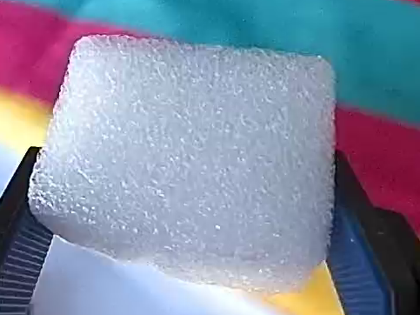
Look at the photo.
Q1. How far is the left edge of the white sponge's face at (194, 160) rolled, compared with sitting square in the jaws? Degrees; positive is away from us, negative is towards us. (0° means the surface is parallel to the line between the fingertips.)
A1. 3

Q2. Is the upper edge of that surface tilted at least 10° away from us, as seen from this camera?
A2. Yes

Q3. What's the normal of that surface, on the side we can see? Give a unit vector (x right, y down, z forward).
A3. x=0.00, y=-0.39, z=-0.92

